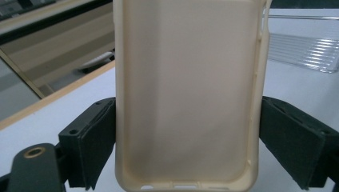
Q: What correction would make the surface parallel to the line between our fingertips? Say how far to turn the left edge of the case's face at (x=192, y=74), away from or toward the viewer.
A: 0 deg
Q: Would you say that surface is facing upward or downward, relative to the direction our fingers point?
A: upward
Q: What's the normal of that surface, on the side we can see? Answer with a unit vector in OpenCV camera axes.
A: [-0.01, 0.09, -1.00]
